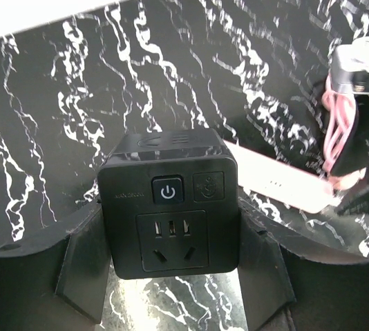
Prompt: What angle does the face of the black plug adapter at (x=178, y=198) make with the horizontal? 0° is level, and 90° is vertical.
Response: 30°.

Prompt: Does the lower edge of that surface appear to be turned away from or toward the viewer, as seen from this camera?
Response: Away.

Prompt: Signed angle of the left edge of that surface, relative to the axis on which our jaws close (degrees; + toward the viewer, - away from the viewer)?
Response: 0

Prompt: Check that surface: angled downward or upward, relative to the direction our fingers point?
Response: Up.

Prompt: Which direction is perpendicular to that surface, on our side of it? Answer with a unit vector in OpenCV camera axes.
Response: [0.02, 0.27, -0.96]

